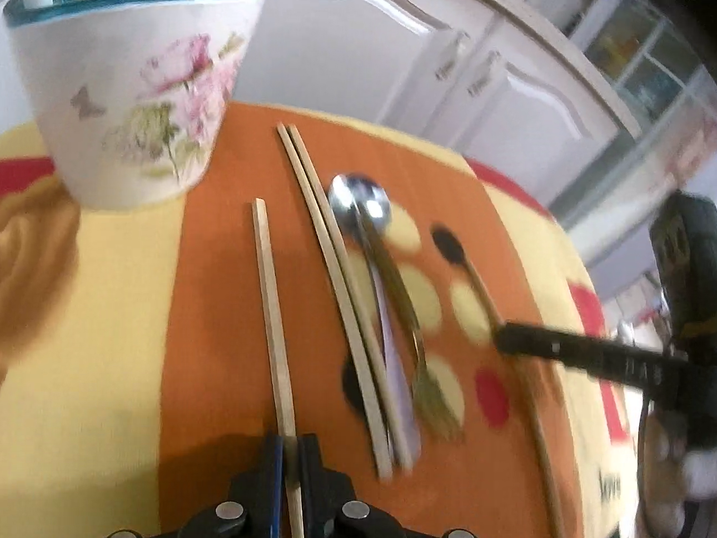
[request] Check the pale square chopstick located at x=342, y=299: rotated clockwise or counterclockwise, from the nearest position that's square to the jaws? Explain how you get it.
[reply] Ends: upper x=282, y=124; lower x=389, y=479
Axis, lower to upper (right, down, forward): (-0.28, -0.82, 0.50)
Fingers: (-0.21, 0.01, 0.98)
Result: counterclockwise
